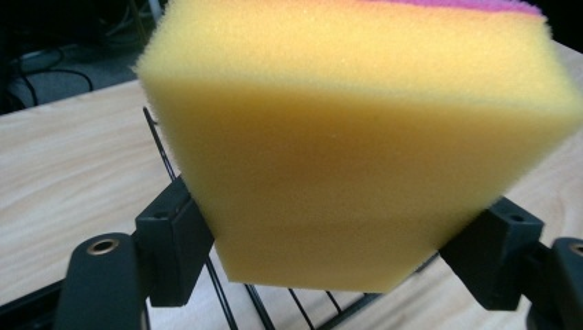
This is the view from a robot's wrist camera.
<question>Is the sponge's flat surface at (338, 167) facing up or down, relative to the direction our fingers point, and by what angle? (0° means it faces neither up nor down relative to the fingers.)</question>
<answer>35 deg down</answer>
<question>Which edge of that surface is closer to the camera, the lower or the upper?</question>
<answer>upper</answer>
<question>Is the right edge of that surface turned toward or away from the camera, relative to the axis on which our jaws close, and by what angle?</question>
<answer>4 deg toward</answer>
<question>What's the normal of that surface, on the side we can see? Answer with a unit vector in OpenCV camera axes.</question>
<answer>x=-0.07, y=0.79, z=-0.60</answer>
